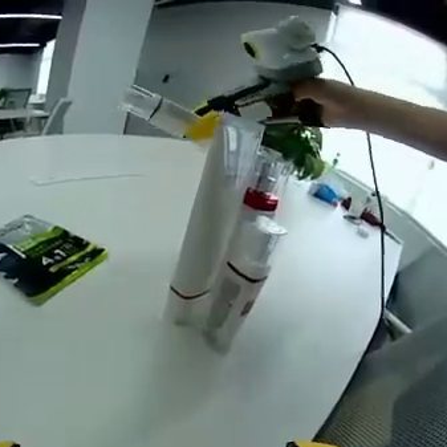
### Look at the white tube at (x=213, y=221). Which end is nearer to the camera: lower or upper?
Upper.

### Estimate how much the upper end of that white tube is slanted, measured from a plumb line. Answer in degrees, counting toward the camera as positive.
-3

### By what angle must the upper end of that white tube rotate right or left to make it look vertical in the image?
Turn it 18 deg left.

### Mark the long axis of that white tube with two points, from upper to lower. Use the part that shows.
(x=246, y=119) and (x=178, y=323)

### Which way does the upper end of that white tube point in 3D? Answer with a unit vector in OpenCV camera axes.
x=0.32, y=-0.89, z=-0.32

